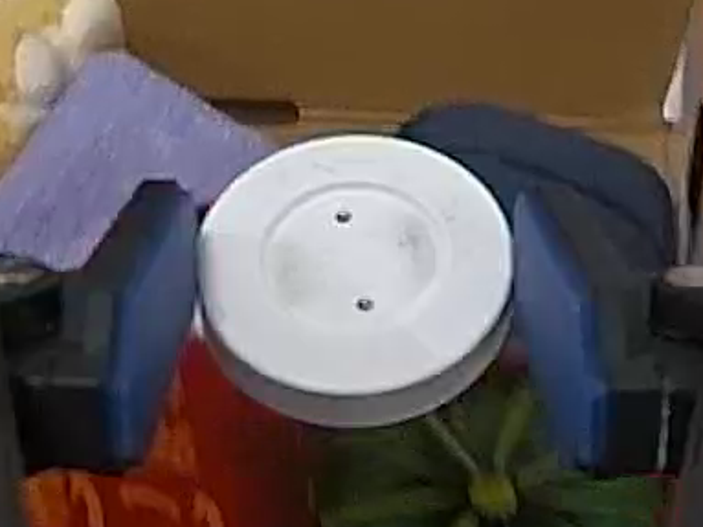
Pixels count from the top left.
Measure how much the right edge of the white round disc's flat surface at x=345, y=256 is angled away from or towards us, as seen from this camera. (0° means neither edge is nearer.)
Towards by 4 degrees
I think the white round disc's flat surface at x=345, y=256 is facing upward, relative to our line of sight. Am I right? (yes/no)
Yes
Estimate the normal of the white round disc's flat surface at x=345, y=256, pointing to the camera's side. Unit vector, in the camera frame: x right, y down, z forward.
x=-0.06, y=-0.51, z=-0.86
